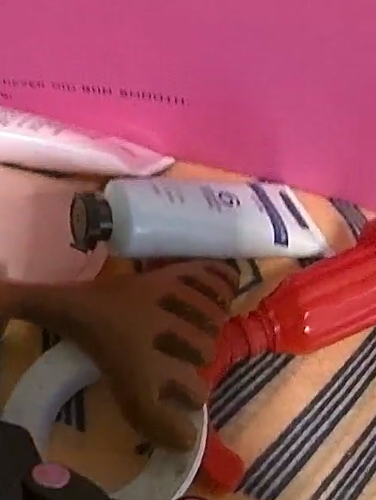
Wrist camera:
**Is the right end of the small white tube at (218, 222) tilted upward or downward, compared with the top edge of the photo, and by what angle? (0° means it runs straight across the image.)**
5° downward

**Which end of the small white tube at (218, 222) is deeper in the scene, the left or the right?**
The right end

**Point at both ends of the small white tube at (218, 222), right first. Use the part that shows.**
(330, 234) and (102, 212)

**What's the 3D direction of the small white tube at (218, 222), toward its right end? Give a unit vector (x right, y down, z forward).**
[0.83, 0.04, 0.56]

